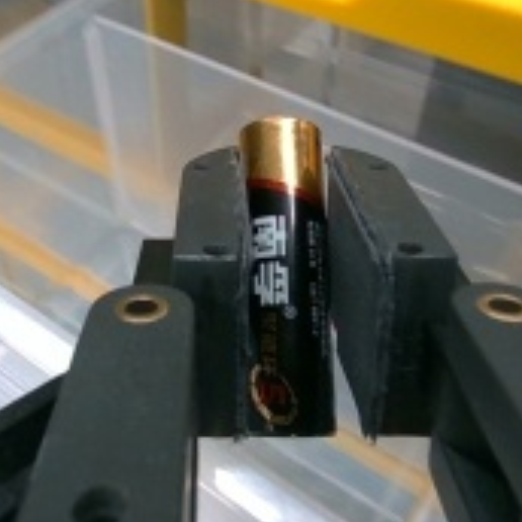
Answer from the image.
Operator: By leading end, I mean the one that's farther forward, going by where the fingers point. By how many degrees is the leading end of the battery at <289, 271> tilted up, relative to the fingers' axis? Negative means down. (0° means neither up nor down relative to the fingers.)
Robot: 50
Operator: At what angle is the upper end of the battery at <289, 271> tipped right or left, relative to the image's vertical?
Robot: left by 2°
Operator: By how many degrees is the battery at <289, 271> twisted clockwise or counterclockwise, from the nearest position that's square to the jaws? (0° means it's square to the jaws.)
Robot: counterclockwise by 1°
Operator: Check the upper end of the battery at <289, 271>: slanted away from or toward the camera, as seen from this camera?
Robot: away
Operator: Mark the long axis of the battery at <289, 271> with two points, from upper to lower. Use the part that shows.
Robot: <283, 118> and <295, 435>
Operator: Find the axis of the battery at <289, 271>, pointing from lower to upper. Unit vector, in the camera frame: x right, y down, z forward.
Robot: (-0.02, -0.97, 0.23)
